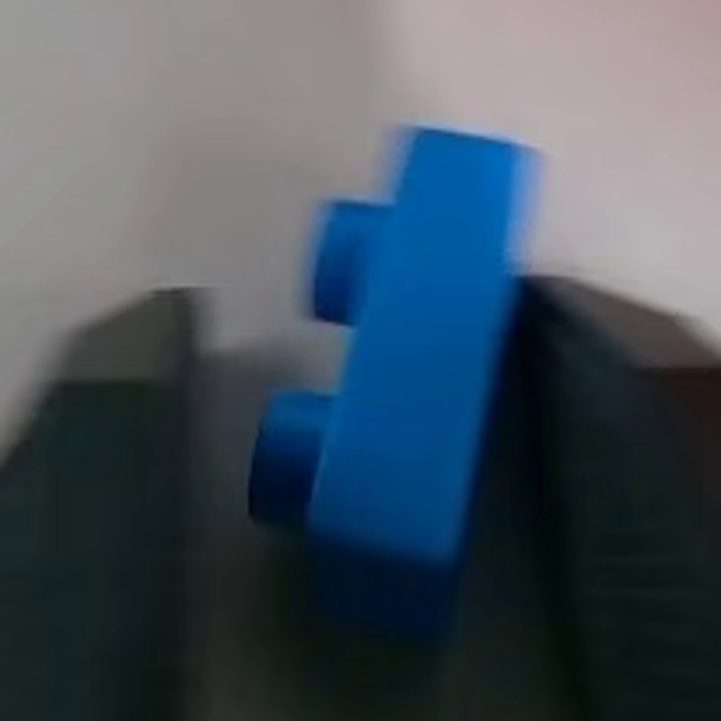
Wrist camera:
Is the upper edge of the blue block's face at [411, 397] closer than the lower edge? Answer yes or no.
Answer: no
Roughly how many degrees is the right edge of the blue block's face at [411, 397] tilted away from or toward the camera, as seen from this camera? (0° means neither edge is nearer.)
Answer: away from the camera by 4 deg
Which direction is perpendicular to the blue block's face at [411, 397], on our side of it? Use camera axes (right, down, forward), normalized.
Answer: (0.03, -0.44, -0.90)
